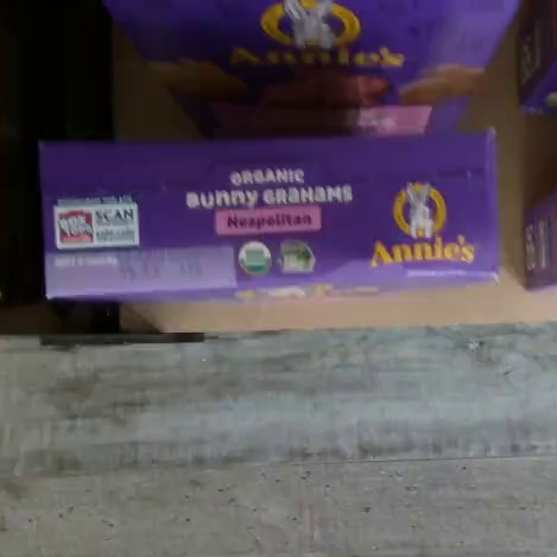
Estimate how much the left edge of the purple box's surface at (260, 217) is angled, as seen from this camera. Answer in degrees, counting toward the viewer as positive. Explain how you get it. Normal (right, down, forward): [-0.10, -0.06, -0.99]
Result: -7
